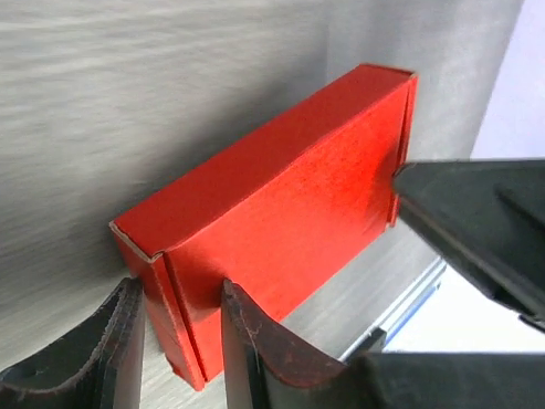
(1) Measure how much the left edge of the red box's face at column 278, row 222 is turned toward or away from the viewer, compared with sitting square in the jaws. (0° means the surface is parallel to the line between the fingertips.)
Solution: toward by 37 deg
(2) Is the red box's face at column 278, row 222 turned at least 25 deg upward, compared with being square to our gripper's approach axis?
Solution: no
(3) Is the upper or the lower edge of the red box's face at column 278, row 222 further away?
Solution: lower
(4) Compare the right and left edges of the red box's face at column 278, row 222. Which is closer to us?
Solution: left
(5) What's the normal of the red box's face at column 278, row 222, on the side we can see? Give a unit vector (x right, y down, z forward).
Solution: (0.73, 0.40, -0.56)
